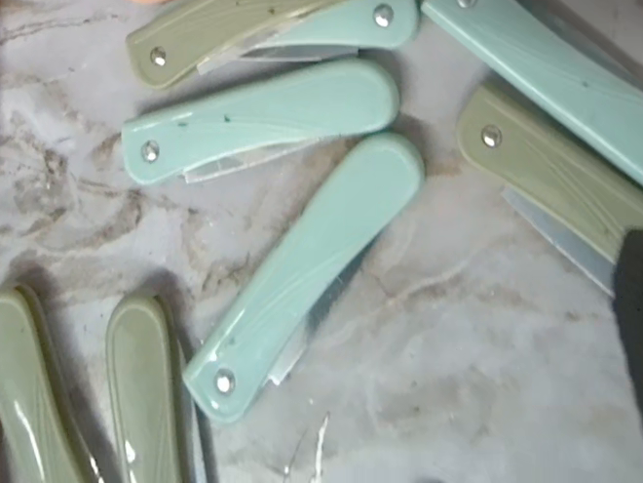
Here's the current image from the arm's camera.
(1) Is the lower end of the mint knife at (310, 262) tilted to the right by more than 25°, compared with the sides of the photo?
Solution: No
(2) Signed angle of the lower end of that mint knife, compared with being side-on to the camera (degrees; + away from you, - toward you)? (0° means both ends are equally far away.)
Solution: 20
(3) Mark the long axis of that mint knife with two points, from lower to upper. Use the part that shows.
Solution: (200, 407) and (404, 138)
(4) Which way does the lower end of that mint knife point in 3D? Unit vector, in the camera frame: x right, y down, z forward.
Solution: [-0.64, 0.70, 0.31]
